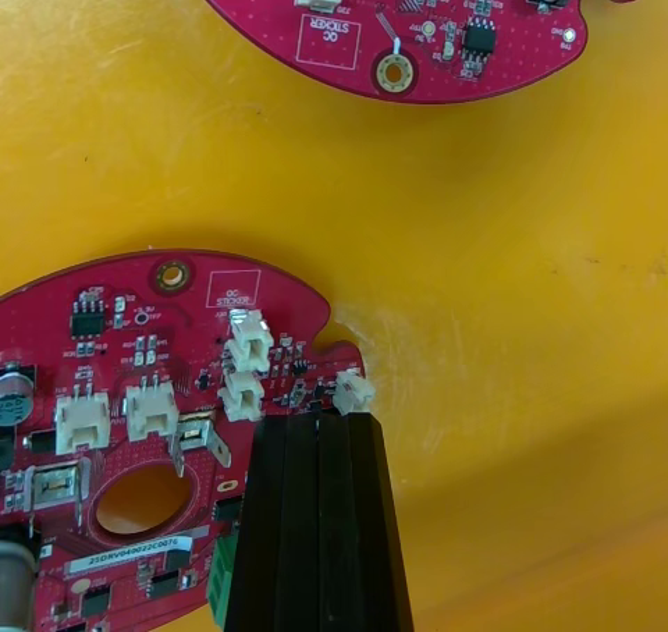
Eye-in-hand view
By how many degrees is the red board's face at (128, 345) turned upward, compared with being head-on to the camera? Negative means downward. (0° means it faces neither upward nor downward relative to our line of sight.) -33
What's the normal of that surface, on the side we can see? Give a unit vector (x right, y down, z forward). (0.34, 0.49, -0.80)
